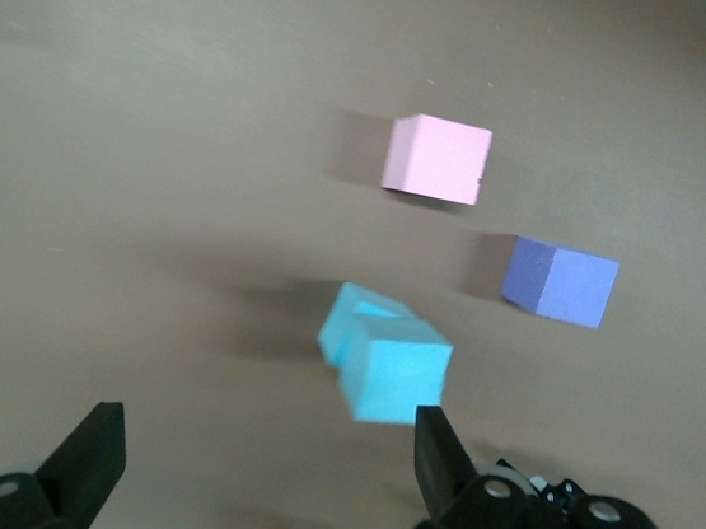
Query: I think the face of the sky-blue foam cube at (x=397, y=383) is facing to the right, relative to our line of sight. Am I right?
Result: Yes
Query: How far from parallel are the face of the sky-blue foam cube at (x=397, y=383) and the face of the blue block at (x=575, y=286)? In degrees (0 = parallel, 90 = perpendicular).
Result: 2 degrees
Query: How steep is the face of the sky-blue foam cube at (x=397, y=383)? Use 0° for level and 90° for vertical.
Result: 1 degree
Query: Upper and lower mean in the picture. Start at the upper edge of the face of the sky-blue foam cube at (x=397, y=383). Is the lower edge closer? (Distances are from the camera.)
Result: No
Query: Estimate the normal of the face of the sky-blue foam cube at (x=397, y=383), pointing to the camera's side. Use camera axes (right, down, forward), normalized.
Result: [0.22, 0.23, -0.95]
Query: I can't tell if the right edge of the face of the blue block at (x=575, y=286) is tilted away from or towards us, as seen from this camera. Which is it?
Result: Away
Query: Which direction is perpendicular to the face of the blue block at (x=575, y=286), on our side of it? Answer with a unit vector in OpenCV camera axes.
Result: [0.20, 0.21, -0.96]
